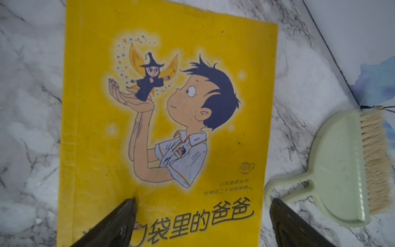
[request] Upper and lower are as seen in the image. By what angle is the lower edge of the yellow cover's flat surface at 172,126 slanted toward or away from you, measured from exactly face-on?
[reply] 3 degrees away
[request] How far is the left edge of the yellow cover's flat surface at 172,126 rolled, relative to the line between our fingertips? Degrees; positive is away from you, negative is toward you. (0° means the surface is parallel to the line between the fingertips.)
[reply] -13
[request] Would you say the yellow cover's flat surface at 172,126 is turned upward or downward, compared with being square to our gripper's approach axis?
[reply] Up
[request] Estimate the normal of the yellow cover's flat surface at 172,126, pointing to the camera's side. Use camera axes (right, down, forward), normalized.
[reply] [0.21, 0.04, -0.98]
